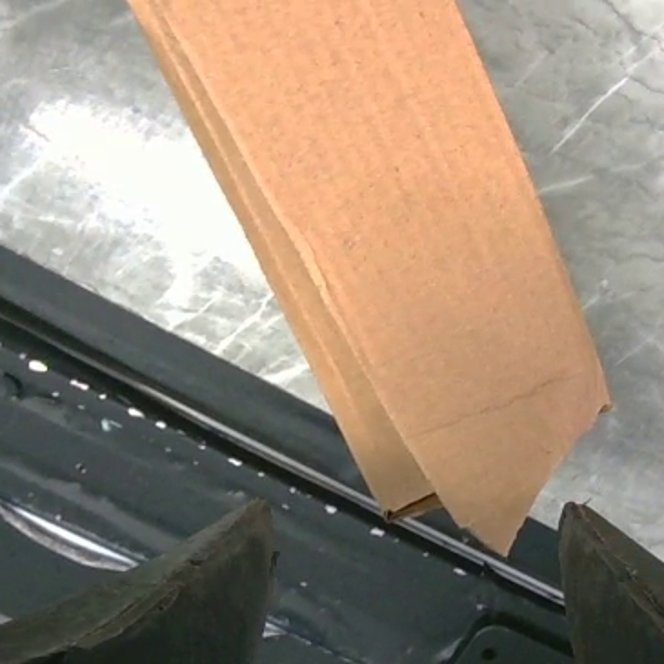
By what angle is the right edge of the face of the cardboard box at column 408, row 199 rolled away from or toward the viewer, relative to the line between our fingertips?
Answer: 12 degrees away
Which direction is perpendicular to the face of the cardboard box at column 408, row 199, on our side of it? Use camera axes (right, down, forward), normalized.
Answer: (0.05, 0.05, -1.00)
